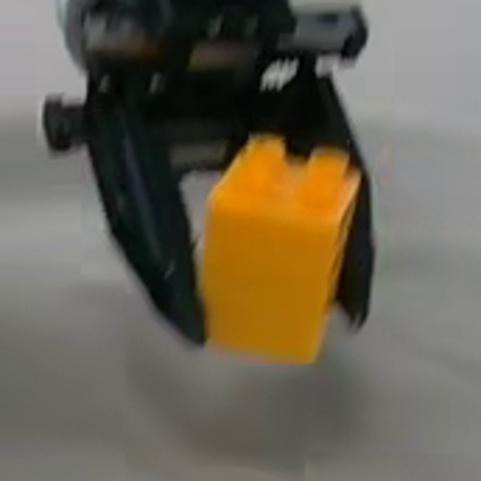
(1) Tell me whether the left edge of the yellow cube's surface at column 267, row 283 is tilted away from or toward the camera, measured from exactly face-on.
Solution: away from the camera
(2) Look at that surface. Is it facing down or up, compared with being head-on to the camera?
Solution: down
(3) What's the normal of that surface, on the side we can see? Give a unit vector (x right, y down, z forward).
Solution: [-0.18, 0.48, -0.86]
